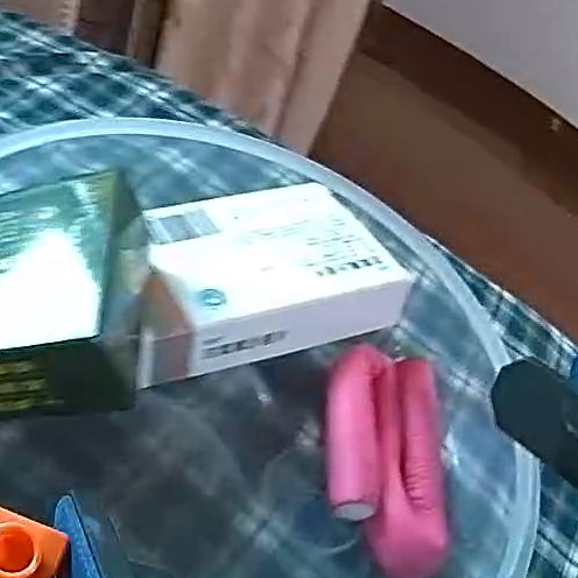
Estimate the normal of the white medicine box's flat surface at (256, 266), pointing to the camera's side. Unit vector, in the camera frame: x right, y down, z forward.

(0.20, -0.79, -0.58)

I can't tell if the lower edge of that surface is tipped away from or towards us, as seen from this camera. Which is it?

Towards.

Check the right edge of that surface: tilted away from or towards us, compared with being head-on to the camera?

Away.

